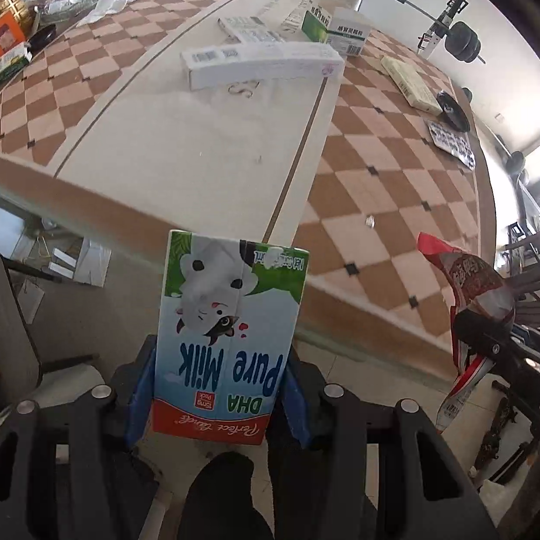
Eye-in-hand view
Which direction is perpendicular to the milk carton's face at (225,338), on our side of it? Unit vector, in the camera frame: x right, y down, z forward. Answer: [0.14, 0.04, -0.99]
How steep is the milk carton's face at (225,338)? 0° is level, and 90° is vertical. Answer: 15 degrees
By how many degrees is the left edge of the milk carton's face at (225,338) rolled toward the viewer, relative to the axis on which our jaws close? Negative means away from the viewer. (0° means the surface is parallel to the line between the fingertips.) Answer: -4
